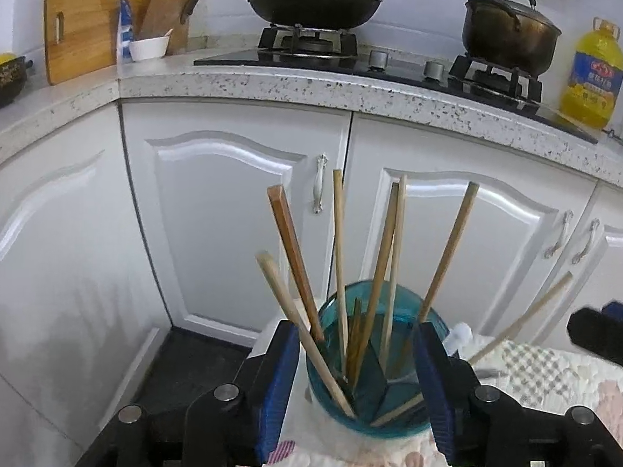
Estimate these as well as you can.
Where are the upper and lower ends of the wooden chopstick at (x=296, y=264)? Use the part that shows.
(x=273, y=185) and (x=321, y=341)

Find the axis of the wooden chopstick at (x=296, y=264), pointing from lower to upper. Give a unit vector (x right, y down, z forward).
(-0.25, -0.93, -0.28)

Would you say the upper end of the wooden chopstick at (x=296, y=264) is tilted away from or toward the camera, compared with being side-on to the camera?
toward the camera

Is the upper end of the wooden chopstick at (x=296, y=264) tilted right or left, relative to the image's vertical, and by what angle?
left by 17°

